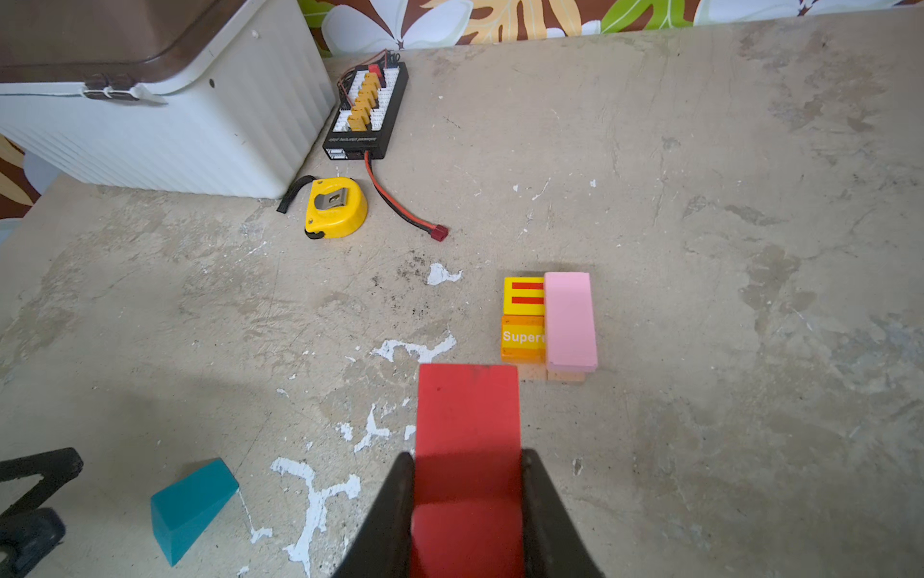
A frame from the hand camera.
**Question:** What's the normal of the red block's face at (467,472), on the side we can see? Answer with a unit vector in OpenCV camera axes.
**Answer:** [-0.02, -0.36, -0.93]

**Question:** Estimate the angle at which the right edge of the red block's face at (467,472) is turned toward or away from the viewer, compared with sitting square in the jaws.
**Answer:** 2° toward the viewer

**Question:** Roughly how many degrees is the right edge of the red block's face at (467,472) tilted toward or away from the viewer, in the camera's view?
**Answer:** 0°

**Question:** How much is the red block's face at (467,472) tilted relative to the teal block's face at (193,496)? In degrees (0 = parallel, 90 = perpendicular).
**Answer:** 46°

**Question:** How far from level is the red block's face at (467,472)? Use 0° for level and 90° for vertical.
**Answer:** 9°

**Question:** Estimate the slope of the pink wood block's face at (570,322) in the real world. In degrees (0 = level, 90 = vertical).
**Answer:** 1°

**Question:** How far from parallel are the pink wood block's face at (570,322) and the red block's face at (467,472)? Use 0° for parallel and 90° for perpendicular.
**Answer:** 9°

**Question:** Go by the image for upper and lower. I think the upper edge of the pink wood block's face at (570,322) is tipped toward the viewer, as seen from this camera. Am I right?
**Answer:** no

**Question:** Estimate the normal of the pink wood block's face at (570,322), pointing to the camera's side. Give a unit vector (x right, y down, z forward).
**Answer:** [-0.16, -0.43, -0.89]

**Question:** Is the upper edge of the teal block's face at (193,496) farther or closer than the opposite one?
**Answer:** farther

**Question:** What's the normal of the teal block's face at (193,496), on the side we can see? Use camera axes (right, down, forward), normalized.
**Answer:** [0.33, -0.84, -0.42]

